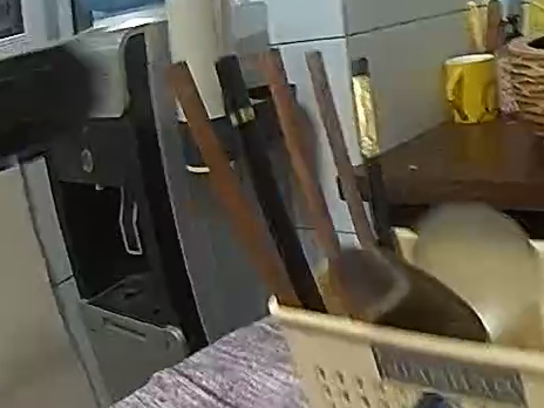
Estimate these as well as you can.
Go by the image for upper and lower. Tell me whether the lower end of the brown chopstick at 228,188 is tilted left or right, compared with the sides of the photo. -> right
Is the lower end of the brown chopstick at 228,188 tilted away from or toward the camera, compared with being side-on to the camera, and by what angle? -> away from the camera by 4°
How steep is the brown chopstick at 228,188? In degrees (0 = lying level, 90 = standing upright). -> 74°
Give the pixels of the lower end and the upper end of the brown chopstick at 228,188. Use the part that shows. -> 292,311 and 173,62
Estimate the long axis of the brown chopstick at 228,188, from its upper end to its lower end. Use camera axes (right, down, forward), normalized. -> [0.46, 0.88, 0.11]
